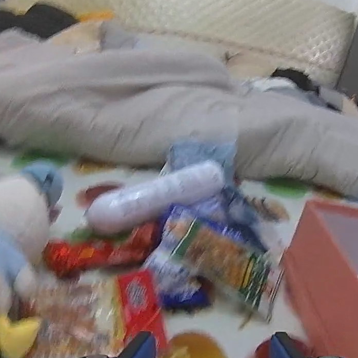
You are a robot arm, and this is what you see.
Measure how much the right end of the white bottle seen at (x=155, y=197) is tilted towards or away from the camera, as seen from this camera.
Away from the camera by 26 degrees.
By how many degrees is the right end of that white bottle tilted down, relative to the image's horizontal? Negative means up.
-21
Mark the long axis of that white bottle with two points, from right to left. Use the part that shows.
(x=223, y=172) and (x=88, y=224)
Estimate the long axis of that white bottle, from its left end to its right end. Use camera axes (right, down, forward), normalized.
x=0.83, y=-0.29, z=0.48
